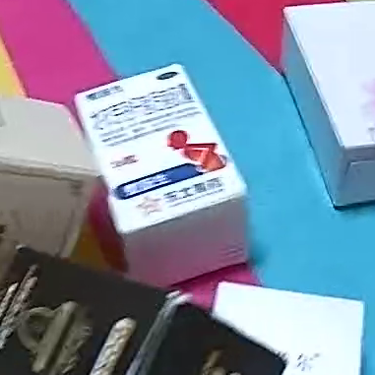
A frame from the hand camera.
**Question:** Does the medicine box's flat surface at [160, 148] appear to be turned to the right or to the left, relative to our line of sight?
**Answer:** to the left

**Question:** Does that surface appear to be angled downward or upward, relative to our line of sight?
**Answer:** upward

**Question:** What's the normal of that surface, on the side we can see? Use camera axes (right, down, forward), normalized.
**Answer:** (-0.08, -0.63, -0.78)

